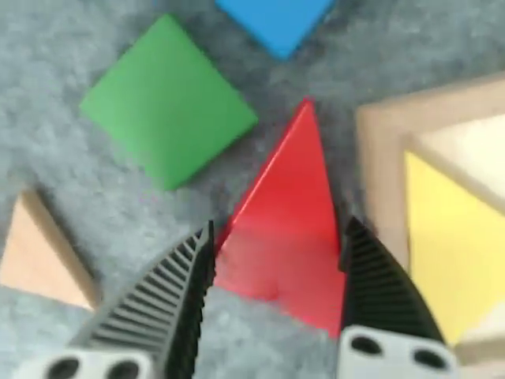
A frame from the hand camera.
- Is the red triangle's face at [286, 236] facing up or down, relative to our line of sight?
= down
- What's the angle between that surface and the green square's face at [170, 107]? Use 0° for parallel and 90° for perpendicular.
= 3 deg
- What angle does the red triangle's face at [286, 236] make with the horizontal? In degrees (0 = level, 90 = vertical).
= 3 deg
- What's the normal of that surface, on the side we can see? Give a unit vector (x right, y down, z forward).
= [0.00, 0.44, -0.90]
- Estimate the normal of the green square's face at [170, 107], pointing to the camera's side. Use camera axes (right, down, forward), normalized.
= [0.02, 0.40, -0.92]
